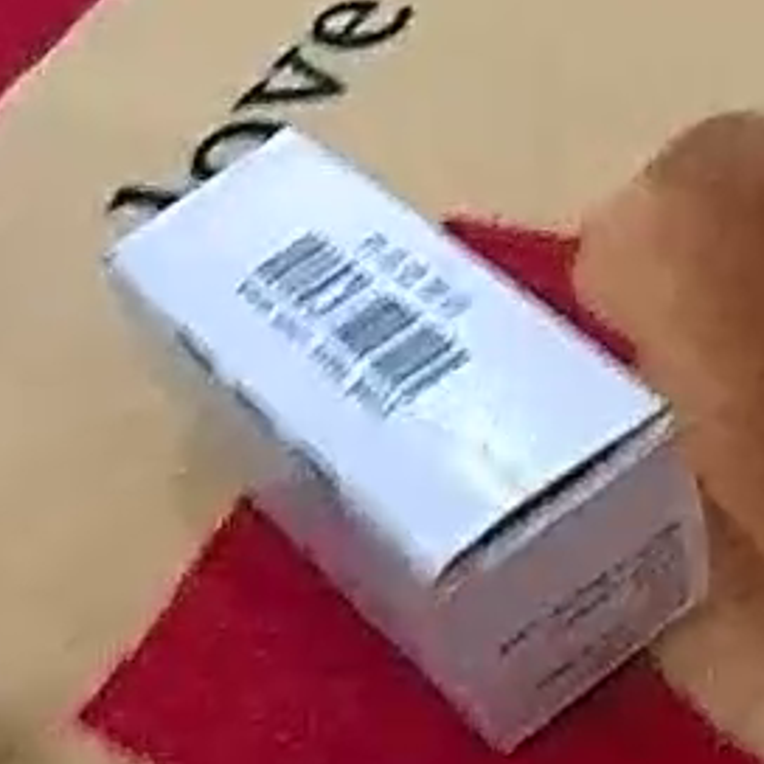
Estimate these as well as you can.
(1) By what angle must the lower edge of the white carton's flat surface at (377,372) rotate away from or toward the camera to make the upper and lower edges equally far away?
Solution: turn it away from the camera by 46°
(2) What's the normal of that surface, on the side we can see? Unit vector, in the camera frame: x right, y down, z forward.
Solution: [-0.30, -0.68, -0.67]
